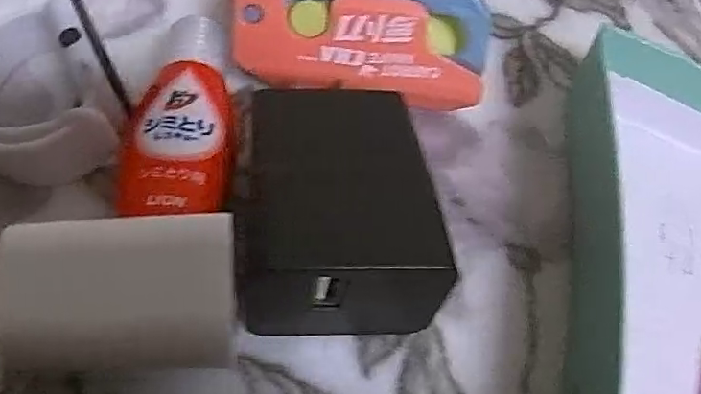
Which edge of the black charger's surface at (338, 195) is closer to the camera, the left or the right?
Left
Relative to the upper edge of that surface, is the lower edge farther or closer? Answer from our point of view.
Closer
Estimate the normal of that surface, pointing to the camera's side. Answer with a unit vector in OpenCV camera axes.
(0.14, -0.61, -0.78)
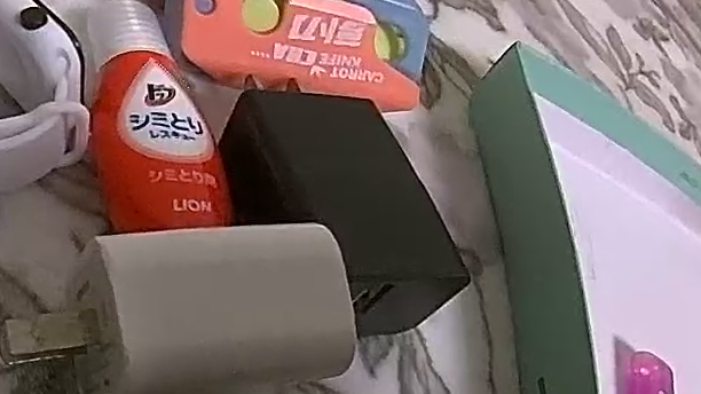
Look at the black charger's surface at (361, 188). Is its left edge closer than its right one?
Yes
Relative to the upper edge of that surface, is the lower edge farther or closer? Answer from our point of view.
Closer
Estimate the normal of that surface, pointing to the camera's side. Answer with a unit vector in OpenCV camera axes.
(0.46, -0.60, -0.66)
